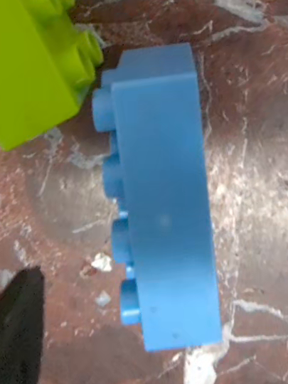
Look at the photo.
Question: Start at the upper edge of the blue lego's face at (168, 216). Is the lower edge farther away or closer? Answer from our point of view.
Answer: farther away

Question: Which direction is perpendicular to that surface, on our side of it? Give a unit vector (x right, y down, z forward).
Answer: [-0.05, 0.47, -0.88]

